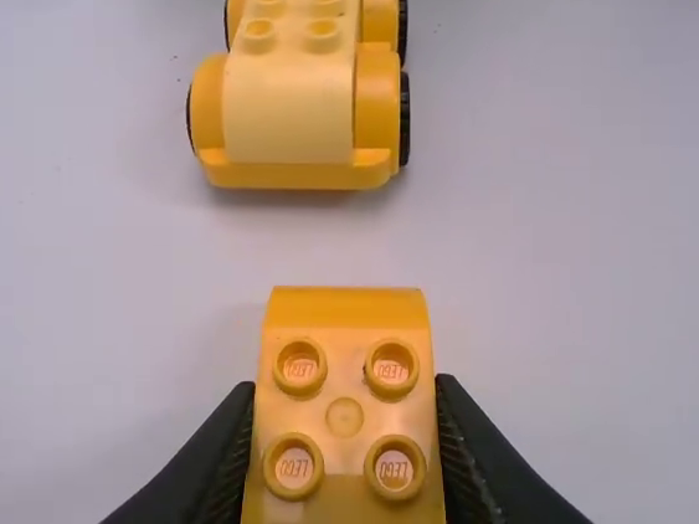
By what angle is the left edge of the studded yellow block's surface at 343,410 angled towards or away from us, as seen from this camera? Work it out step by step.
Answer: Normal (right, down, forward): [-0.01, -0.44, -0.90]
Result: away by 1°
